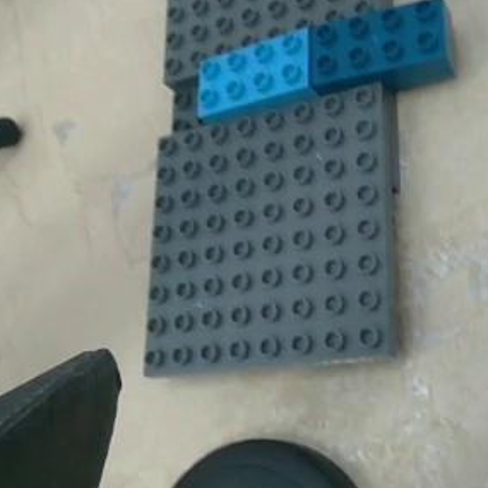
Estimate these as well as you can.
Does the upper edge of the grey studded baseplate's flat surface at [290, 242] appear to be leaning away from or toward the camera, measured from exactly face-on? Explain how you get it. Normal (right, down, forward): [-0.54, -0.29, -0.79]
Result: away
